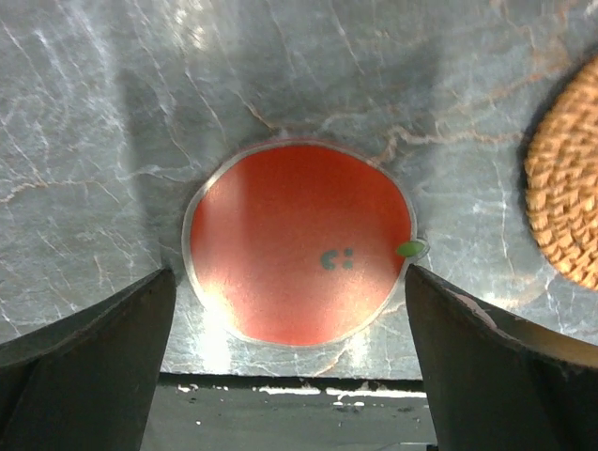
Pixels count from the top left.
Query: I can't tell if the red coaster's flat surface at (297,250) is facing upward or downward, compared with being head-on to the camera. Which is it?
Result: Downward
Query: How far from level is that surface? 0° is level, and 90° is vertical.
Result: 1°
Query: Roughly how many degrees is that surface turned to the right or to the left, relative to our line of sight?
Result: 1° to the right
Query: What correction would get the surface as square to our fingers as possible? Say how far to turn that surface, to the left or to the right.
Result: 0°
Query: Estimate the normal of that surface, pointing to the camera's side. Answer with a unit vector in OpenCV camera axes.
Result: [0.02, 0.49, -0.87]
